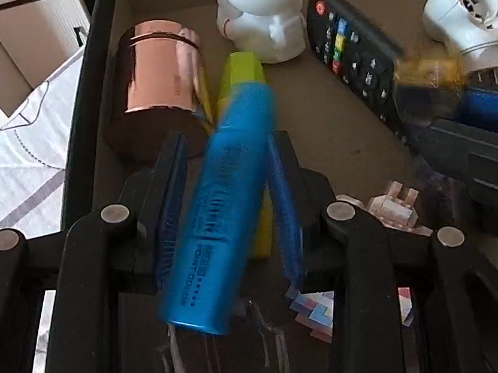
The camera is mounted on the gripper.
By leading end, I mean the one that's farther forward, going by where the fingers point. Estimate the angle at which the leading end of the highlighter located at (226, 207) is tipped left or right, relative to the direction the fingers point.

18° right

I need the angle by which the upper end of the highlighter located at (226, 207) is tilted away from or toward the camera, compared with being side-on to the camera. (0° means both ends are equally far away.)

19° away

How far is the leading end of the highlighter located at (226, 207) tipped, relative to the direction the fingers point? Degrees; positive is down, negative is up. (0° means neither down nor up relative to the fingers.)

-33

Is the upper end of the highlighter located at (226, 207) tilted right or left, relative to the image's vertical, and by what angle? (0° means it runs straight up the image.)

16° right

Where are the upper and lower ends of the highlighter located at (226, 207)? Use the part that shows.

(259, 82) and (189, 329)

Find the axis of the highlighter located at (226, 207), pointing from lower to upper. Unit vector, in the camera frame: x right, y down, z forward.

[0.22, -0.91, 0.36]

